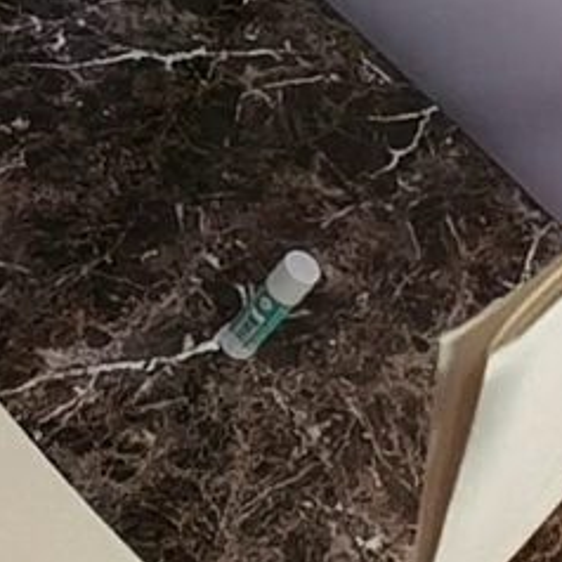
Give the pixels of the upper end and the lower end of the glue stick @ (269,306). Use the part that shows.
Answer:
(311,258) and (227,354)
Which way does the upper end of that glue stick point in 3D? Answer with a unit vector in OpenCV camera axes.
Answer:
(0.48, -0.57, -0.66)
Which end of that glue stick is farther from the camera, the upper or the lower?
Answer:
Lower.
